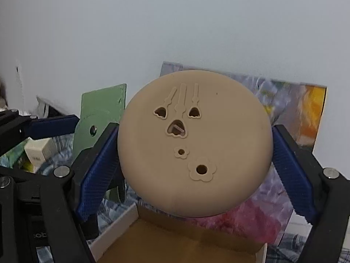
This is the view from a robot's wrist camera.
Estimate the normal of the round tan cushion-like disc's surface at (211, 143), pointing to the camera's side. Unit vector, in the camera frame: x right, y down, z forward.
(-0.05, -0.40, -0.91)

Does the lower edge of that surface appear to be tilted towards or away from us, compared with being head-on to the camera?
Towards.

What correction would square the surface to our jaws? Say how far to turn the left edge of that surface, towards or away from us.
0°.

